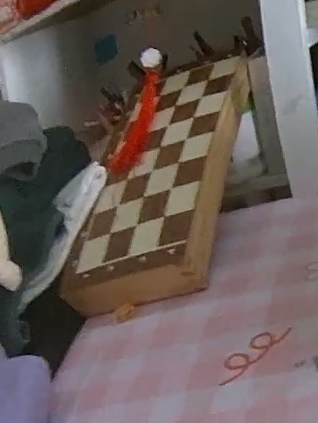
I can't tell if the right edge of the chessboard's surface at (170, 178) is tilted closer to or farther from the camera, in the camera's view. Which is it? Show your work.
Normal (right, down, forward): x=-0.48, y=-0.61, z=-0.63
Result: Closer.
